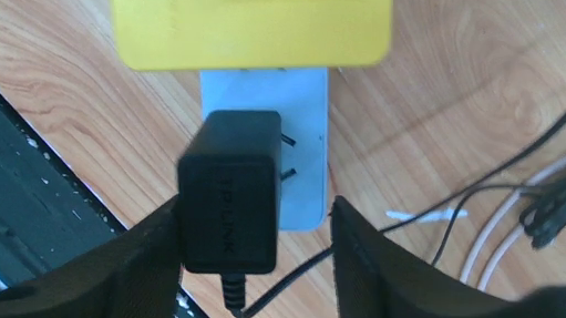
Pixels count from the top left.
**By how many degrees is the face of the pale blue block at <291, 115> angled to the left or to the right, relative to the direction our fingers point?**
Left by 3 deg.

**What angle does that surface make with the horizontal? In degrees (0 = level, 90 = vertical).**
2 deg.

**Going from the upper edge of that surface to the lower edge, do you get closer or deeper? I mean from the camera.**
Deeper.

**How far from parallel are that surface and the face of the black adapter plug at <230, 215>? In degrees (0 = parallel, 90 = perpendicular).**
1 deg.

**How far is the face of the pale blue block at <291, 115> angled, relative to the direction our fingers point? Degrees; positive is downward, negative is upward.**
-31

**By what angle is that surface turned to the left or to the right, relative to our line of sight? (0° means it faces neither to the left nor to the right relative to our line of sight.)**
Left by 1 deg.

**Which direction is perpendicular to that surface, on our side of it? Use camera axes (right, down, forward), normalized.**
(-0.04, 0.34, -0.94)

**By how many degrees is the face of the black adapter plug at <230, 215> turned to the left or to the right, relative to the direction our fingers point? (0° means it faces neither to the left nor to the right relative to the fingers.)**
Left by 4 deg.

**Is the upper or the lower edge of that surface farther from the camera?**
Lower.

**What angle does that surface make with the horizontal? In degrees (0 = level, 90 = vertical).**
1 deg.

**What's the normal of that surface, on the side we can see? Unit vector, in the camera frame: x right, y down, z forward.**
(-0.05, 0.33, -0.94)

